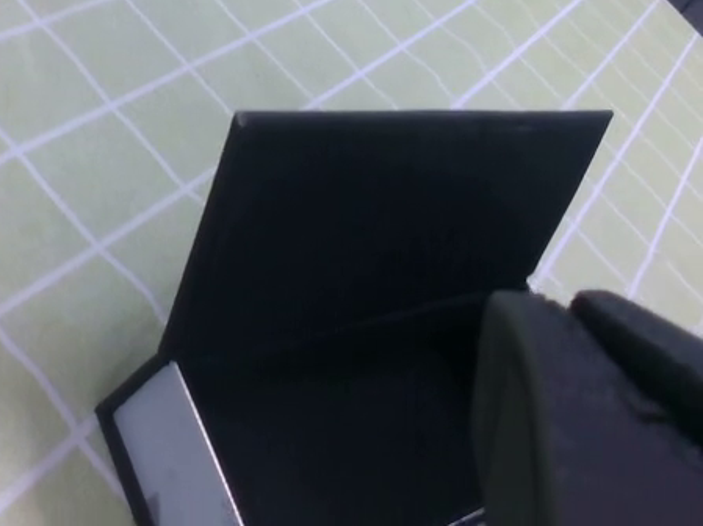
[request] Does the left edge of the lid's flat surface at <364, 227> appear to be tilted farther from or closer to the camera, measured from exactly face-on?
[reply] Closer to the camera
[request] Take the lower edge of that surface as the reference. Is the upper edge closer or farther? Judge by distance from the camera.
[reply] Closer
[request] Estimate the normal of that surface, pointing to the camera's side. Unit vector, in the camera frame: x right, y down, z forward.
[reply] (0.67, 0.55, -0.50)
